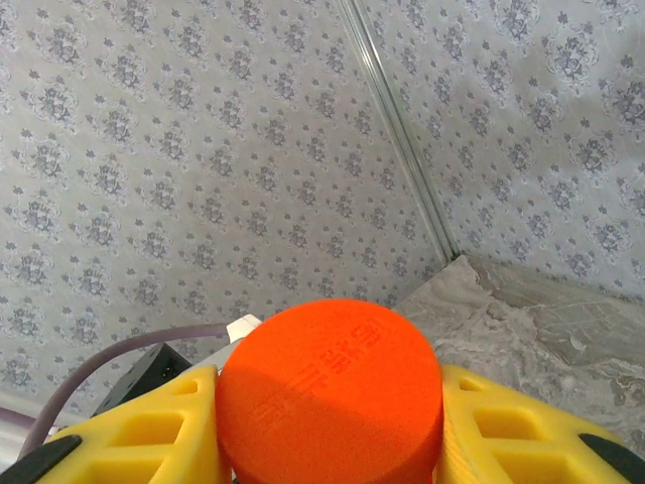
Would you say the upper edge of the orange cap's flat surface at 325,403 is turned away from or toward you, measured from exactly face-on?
away
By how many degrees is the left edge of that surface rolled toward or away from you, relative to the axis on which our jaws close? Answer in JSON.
{"direction": "away", "degrees": 4}
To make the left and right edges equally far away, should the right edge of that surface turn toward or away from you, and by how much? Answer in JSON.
{"turn": "away", "degrees": 5}
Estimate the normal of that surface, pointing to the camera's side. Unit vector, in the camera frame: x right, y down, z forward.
(-0.08, -0.77, -0.63)
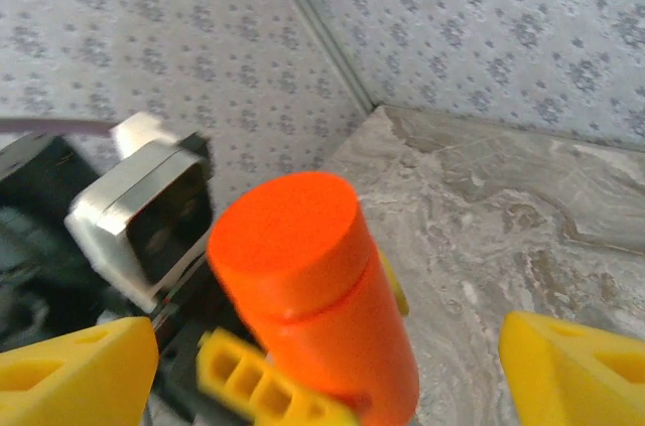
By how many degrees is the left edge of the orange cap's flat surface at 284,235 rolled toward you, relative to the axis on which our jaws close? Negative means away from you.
-13
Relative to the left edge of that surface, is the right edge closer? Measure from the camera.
yes
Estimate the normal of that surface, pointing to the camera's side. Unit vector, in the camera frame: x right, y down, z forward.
(-0.24, -0.72, -0.65)
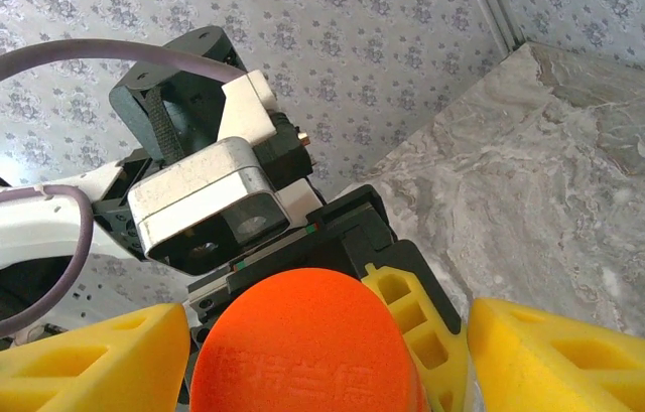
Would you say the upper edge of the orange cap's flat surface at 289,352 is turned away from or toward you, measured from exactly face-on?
away
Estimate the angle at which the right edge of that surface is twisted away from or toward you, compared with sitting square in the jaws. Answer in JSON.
{"direction": "toward", "degrees": 14}
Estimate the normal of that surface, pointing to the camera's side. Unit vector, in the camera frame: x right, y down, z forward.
(-0.26, -0.59, -0.77)
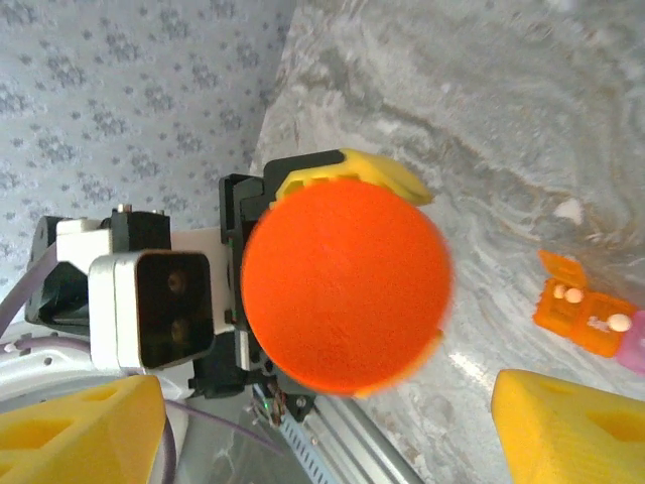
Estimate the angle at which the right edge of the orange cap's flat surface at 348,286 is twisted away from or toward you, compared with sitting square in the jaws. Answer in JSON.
{"direction": "toward", "degrees": 16}
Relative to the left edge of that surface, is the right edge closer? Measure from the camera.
yes
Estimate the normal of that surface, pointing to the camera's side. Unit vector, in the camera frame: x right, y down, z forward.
(-0.28, -0.05, -0.96)
